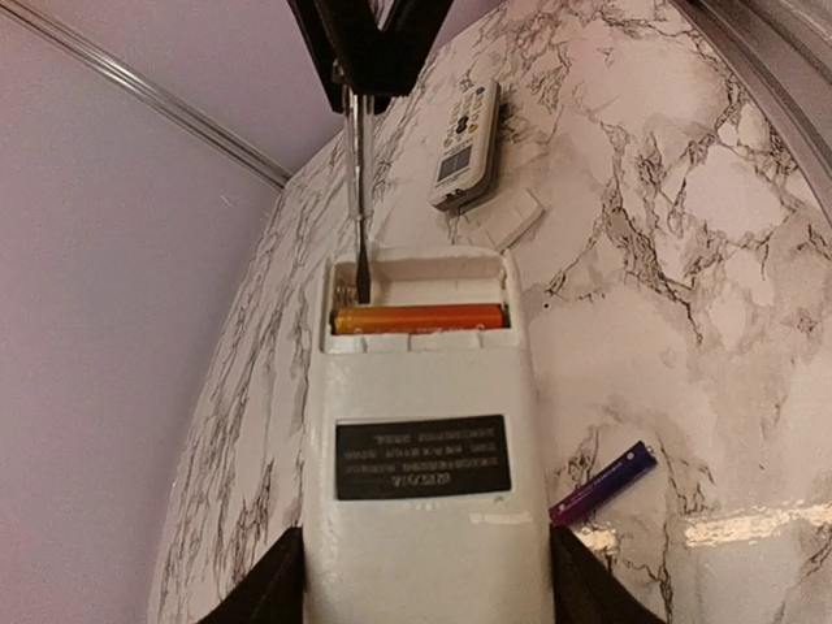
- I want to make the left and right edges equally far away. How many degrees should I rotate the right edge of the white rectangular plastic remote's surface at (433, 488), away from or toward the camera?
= Turn it 1 degree away from the camera
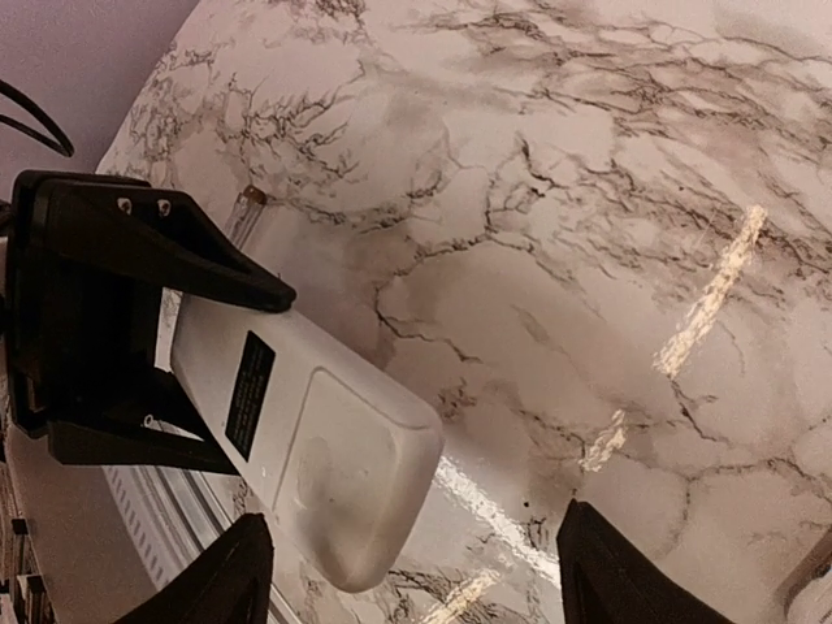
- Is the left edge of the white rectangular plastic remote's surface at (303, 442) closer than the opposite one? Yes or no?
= No
